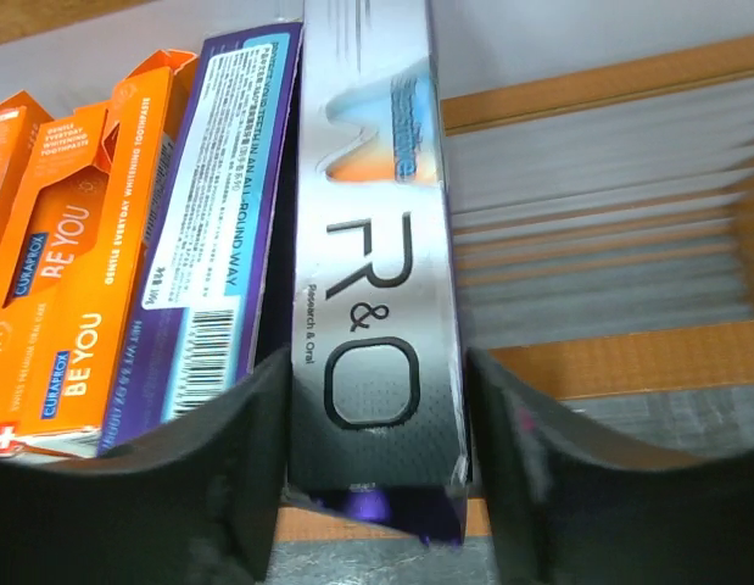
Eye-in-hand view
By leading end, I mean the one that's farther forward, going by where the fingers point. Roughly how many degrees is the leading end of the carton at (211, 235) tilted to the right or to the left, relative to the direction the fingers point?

2° right

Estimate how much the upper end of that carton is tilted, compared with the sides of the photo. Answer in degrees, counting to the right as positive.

11

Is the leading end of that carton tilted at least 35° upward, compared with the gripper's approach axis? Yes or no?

no

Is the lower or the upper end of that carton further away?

upper

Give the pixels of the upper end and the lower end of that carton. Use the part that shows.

(258, 6) and (167, 456)

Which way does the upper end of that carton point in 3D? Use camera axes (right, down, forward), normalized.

[0.03, -0.91, 0.41]

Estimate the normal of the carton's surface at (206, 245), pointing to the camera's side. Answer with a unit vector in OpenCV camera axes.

[-0.25, -0.40, -0.88]

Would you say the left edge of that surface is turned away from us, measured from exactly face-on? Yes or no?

yes

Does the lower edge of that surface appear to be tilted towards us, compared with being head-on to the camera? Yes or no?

yes

